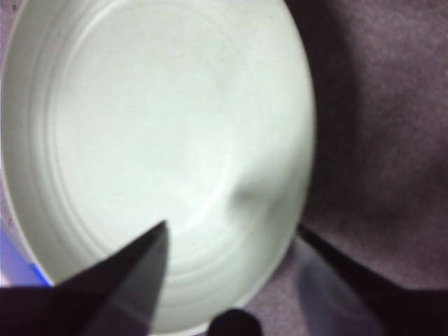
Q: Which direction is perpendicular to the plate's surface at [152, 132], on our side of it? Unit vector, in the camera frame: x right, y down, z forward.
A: [-0.48, 0.08, -0.87]
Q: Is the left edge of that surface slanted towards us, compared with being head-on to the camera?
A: Nope
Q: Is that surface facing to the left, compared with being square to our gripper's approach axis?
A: Yep
